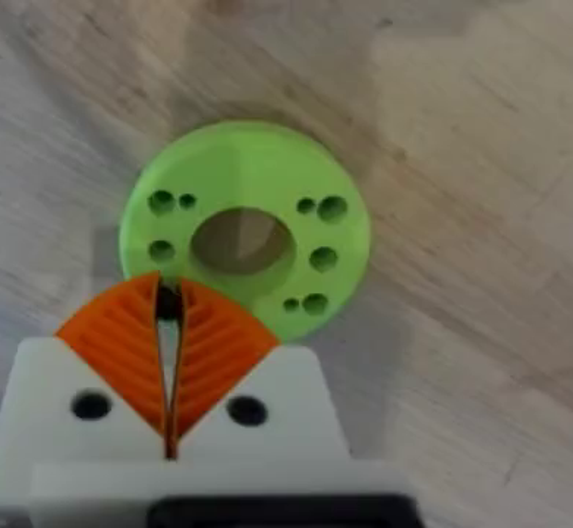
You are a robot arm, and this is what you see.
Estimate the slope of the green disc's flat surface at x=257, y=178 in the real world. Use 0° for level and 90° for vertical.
2°.
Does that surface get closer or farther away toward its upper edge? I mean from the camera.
Closer.
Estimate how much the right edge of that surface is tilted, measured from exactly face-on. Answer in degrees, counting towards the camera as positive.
-4
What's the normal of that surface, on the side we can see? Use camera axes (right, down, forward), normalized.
(0.11, 0.46, -0.88)
